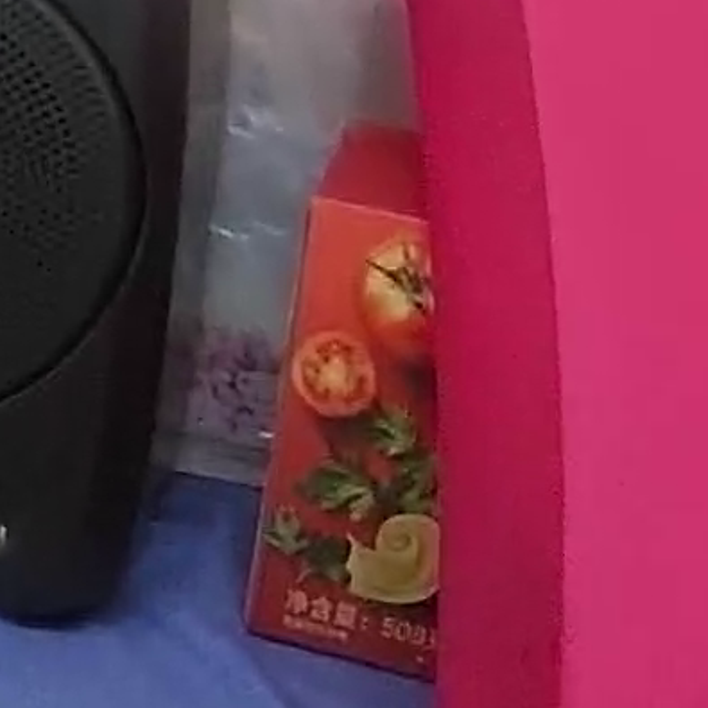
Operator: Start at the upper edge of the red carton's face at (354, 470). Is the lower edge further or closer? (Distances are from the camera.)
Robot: further
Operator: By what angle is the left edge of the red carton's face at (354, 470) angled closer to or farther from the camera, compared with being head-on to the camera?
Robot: farther by 8 deg
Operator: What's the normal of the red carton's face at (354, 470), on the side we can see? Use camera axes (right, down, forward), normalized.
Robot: [-0.14, 0.14, -0.98]
